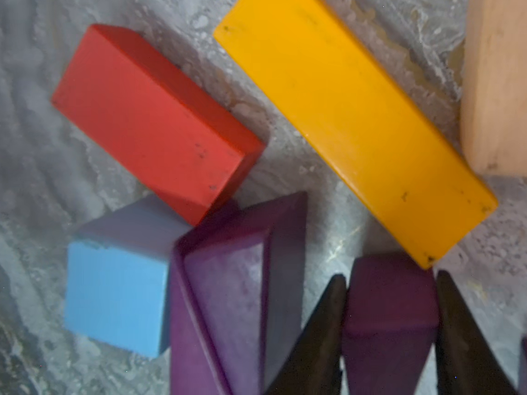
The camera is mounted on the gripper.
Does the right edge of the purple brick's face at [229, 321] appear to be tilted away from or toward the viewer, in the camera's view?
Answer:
Toward the viewer.
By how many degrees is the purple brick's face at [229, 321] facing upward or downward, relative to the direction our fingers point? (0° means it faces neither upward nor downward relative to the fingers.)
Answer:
19 deg upward.
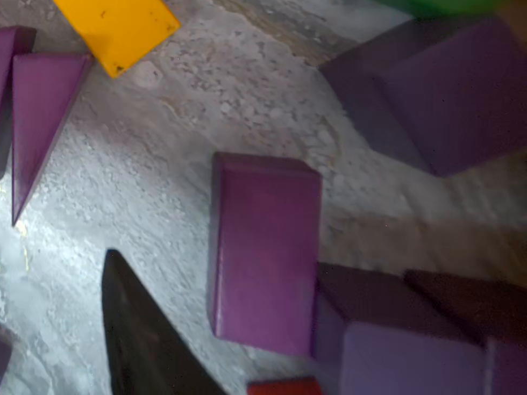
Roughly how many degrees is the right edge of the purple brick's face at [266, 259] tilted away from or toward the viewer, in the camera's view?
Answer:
16 deg away from the viewer.
